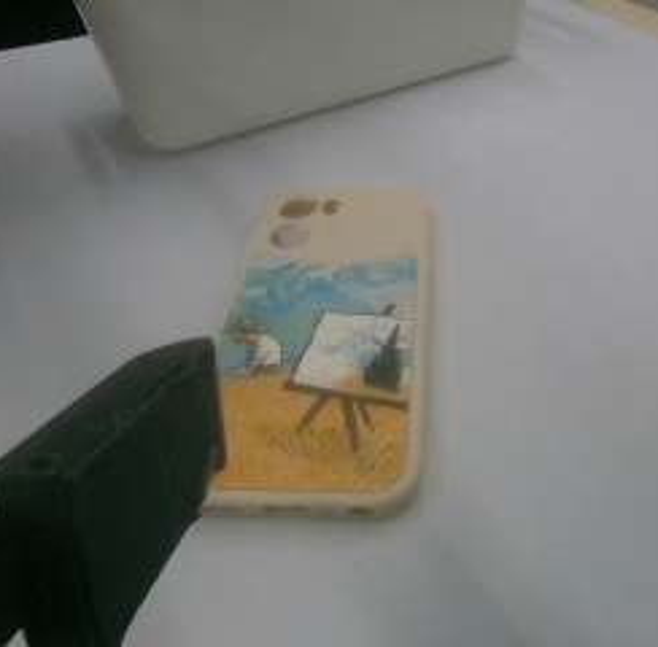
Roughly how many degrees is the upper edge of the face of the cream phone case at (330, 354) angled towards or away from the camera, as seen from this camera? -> Away by 42°.
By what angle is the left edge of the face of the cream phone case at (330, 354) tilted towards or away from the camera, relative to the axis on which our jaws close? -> 0°.
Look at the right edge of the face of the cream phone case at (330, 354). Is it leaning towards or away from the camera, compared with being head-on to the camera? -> Towards.
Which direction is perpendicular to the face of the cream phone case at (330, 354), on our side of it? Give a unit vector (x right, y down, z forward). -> (-0.11, -0.70, -0.70)
